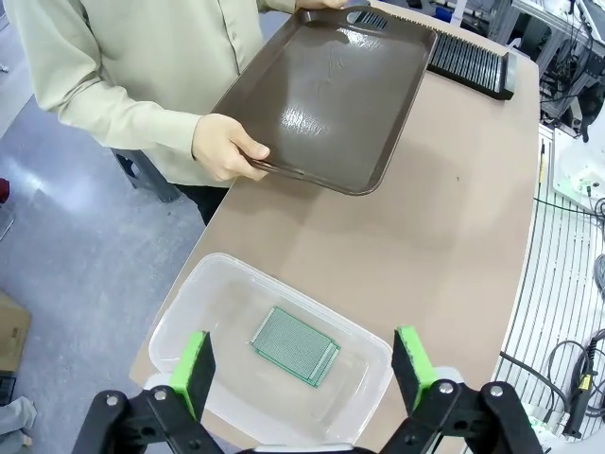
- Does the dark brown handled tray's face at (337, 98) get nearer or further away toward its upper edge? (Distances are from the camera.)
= further away
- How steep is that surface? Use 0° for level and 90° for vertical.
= 7 deg
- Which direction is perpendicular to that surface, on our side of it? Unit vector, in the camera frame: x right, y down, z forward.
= (-0.15, -0.37, -0.92)
